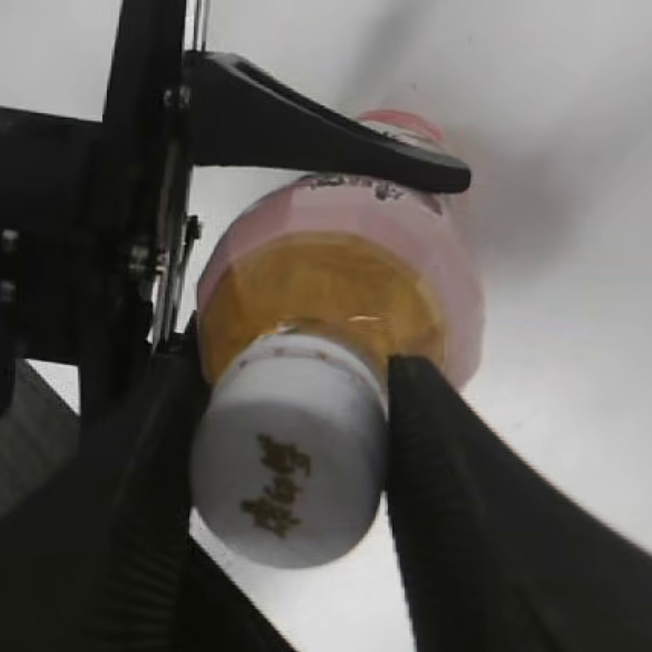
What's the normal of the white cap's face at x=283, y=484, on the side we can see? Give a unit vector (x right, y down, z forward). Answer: [-0.12, 0.35, -0.93]
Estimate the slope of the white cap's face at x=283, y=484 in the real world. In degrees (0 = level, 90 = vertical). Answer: 21 deg.
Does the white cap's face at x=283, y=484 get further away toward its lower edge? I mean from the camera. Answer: Yes.
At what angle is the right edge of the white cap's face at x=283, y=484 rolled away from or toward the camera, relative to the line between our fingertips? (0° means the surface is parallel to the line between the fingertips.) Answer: Toward the camera by 10 deg.
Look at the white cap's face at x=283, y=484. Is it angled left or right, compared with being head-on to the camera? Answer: Left.
